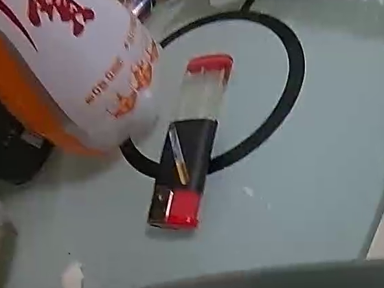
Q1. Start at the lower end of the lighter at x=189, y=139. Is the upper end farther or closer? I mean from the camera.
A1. farther

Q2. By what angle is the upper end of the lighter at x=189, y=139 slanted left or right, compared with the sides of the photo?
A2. 14 degrees right

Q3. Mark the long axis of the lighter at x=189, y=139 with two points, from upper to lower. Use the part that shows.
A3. x=214, y=52 and x=170, y=228

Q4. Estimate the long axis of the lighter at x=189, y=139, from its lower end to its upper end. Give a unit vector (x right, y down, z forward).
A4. x=0.18, y=-0.86, z=0.47

